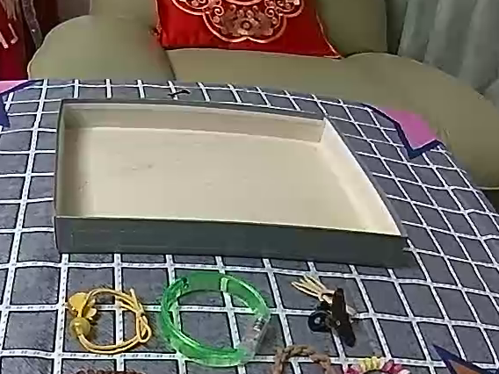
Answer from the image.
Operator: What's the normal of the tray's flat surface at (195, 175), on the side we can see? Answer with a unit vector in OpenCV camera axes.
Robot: [0.20, -0.83, -0.53]
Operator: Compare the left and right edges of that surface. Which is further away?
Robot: the right edge
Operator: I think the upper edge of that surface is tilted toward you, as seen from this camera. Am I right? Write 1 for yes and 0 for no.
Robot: 0
